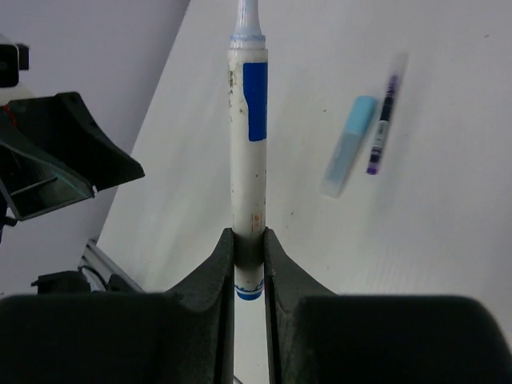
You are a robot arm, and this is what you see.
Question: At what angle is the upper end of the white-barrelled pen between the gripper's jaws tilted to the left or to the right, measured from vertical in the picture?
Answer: 1° left

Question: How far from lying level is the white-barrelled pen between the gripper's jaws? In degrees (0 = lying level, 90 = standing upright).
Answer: 33°

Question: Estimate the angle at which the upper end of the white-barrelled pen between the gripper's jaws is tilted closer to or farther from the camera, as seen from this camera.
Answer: 21° closer

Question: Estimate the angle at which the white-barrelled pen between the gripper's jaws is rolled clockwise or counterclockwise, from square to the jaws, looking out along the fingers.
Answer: 0°

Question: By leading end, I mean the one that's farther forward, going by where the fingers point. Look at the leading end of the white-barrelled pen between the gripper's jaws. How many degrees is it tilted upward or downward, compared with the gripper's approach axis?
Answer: 64° up

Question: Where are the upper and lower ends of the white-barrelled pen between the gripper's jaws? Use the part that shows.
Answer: (246,0) and (249,299)

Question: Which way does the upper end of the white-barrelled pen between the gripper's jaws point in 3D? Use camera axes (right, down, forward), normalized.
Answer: x=0.00, y=-0.92, z=-0.40

